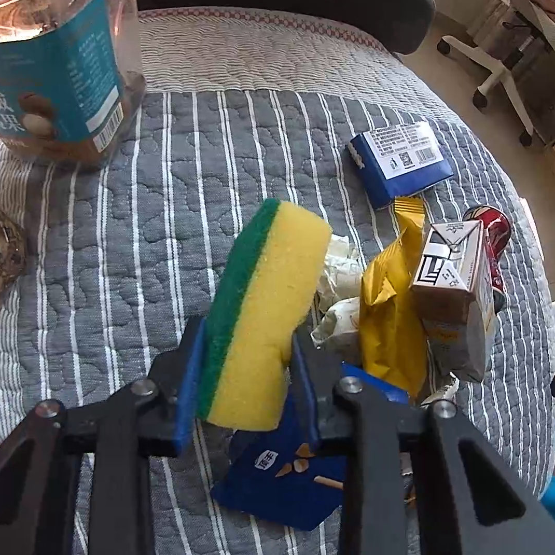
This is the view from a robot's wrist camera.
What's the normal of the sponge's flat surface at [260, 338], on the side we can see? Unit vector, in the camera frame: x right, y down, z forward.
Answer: (0.37, -0.14, -0.92)
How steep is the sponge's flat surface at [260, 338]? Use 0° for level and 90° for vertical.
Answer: 7°
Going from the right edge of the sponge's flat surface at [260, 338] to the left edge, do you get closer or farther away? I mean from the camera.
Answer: Closer
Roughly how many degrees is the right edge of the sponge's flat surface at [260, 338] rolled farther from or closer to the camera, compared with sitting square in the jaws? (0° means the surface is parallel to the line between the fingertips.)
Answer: 15° farther
